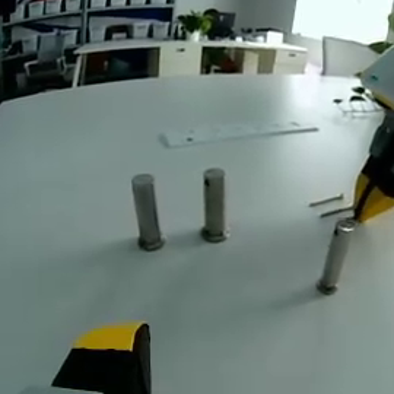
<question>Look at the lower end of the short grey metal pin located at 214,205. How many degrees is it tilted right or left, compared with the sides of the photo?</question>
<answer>1° right.</answer>
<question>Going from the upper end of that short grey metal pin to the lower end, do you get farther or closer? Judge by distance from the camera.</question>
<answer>Farther.</answer>
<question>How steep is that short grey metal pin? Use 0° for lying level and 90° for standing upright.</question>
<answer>89°.</answer>
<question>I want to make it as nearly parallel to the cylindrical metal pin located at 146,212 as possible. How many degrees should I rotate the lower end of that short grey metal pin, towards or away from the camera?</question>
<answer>0°.</answer>
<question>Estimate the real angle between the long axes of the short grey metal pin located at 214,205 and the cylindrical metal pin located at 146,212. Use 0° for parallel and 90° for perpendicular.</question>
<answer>1°.</answer>
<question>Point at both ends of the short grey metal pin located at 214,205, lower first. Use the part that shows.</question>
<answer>215,241 and 214,168</answer>
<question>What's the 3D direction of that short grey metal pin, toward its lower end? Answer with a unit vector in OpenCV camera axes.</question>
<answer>x=0.04, y=0.85, z=0.52</answer>
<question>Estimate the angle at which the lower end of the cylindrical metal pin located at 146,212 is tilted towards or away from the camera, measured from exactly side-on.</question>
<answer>33° away.</answer>
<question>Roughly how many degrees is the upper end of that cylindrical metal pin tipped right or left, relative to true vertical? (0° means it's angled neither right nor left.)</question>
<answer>1° left.</answer>
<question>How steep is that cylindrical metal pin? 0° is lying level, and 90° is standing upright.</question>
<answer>89°.</answer>
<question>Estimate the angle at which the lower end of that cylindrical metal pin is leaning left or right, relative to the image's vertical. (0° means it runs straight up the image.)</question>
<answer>8° right.</answer>
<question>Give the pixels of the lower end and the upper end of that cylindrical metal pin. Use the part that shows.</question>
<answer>153,250 and 141,174</answer>
